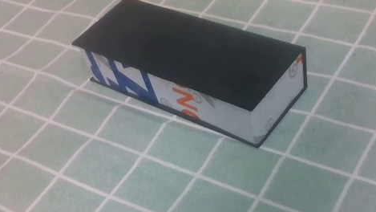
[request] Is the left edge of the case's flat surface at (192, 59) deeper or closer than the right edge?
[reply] Deeper.
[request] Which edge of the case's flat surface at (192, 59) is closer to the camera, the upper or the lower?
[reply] The lower edge.
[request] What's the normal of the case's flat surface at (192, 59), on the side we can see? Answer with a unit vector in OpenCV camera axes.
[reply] [-0.23, -0.70, -0.68]
